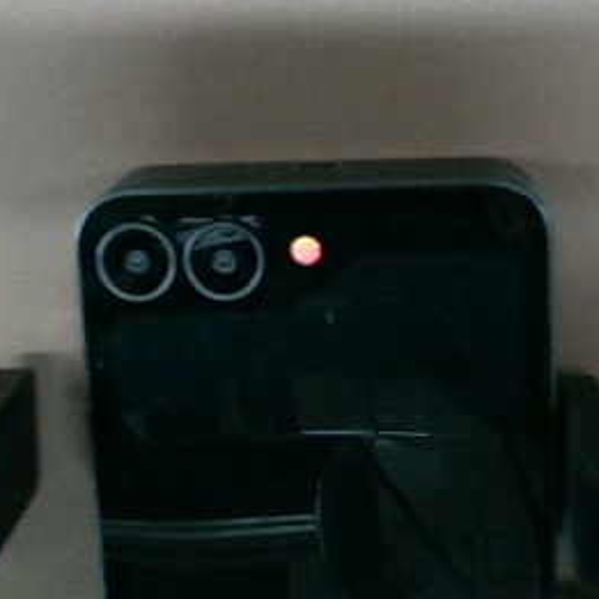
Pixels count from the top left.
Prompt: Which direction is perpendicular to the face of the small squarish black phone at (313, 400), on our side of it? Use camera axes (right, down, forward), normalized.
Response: (-0.09, 0.33, -0.94)

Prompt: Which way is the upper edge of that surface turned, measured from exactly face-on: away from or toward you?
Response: toward

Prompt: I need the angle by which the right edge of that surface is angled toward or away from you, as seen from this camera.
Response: toward by 5°

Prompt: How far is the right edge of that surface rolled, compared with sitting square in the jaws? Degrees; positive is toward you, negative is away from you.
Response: 2

